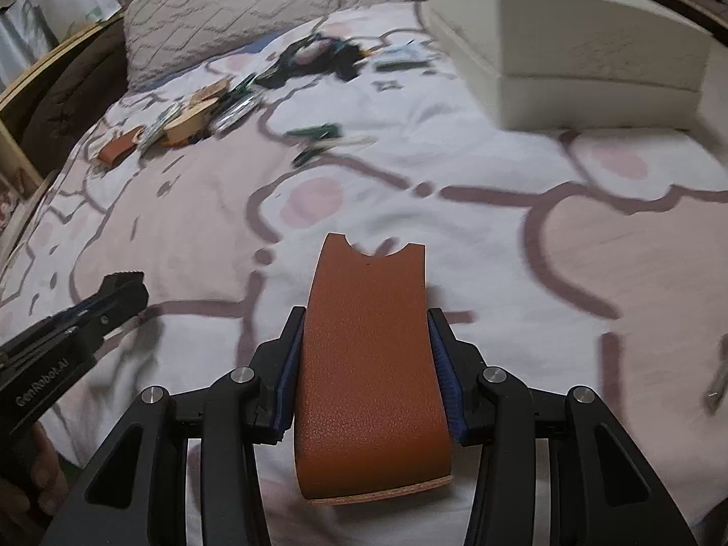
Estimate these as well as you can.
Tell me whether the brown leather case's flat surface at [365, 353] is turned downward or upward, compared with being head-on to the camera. Up.
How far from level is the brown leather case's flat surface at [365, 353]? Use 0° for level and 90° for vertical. 19°.
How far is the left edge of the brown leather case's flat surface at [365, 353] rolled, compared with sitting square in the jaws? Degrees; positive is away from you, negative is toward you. 0
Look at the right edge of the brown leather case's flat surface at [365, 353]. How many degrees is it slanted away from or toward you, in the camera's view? Toward by 1°.
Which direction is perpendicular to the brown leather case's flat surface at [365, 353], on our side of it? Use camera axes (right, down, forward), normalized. [-0.01, -0.73, -0.68]
